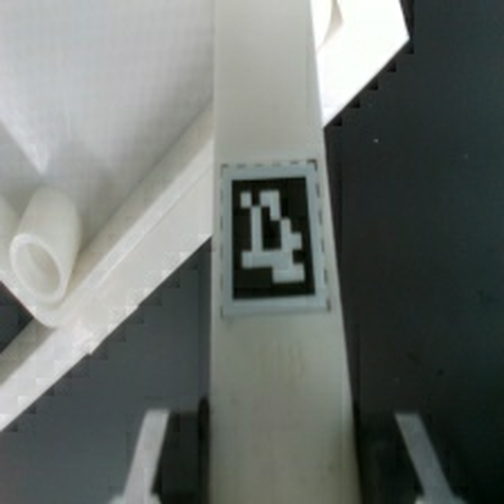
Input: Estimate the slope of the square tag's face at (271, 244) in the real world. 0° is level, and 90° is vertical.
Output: 69°
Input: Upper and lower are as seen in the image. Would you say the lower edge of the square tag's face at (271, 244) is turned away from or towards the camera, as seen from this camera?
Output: towards the camera
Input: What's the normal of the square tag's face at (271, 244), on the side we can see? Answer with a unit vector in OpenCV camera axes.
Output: [-0.03, -0.42, -0.91]
